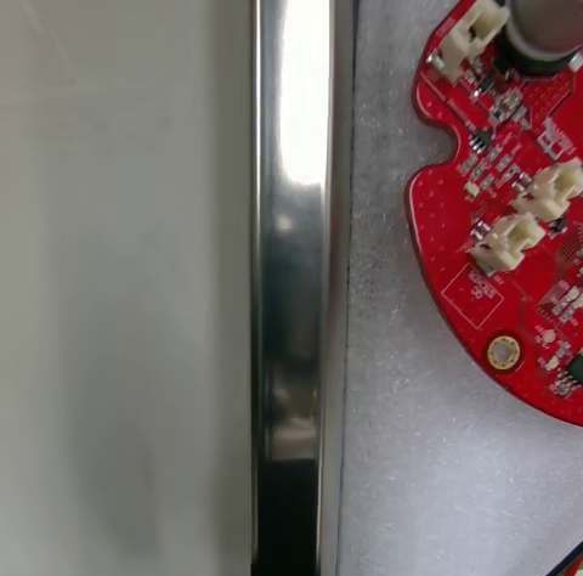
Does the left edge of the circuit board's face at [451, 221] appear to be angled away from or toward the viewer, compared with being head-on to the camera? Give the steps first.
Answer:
Normal (right, down, forward): x=0.13, y=-0.06, z=-0.99
Result: Toward the viewer.
